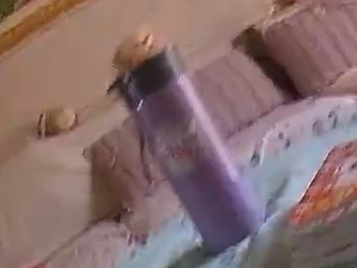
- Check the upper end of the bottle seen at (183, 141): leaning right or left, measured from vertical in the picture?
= left
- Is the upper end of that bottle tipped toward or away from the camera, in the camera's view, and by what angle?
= 0 degrees
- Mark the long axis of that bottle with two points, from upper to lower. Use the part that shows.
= (129, 40) and (242, 241)
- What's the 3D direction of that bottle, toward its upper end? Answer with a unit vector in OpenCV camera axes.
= [-0.52, -0.86, 0.01]
